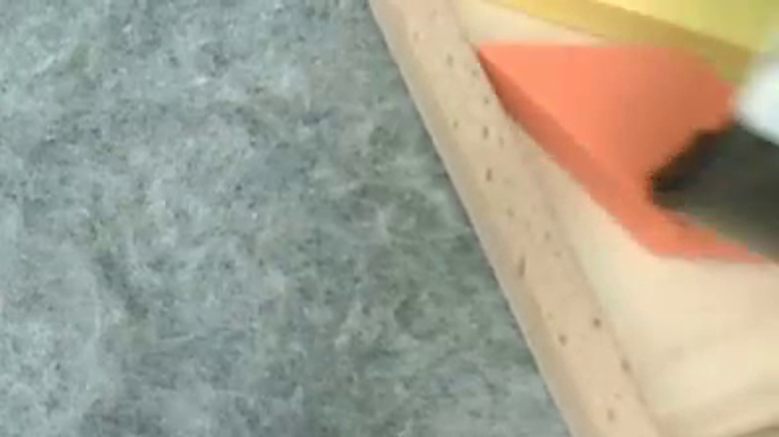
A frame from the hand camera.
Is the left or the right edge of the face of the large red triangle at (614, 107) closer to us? left
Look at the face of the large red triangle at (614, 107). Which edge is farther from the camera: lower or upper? upper
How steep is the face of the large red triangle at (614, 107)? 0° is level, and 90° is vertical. 4 degrees
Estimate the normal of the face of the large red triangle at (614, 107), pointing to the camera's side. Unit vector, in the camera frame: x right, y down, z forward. (0.19, -0.48, -0.85)
